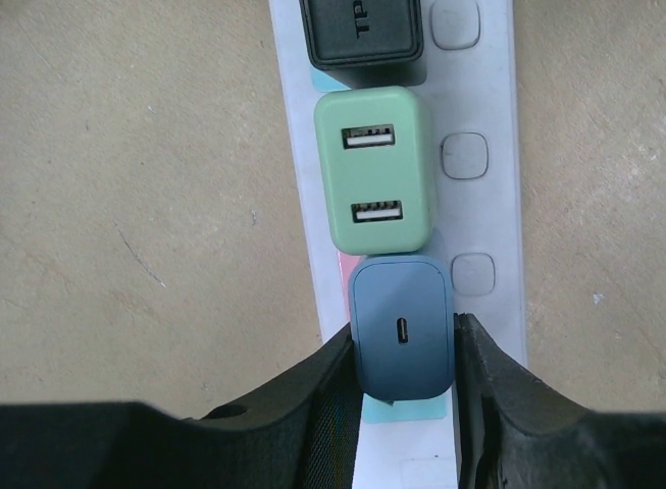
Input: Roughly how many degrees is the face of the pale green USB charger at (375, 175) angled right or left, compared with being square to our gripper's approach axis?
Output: 0°
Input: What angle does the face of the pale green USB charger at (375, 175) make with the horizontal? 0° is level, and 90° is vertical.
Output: 2°
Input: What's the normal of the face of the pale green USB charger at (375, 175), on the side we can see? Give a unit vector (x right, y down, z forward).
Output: (-0.22, 0.24, -0.94)
